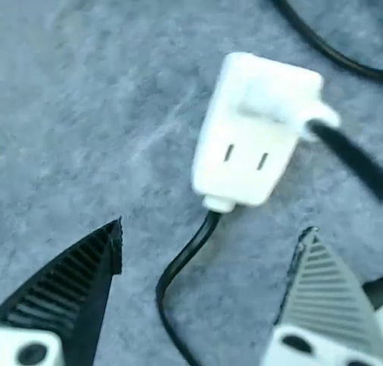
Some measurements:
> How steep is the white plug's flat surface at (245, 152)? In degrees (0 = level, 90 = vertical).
5°
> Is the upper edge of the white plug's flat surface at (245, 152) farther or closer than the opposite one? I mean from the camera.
closer
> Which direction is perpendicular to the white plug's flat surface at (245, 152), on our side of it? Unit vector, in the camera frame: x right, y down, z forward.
x=-0.02, y=0.46, z=-0.89
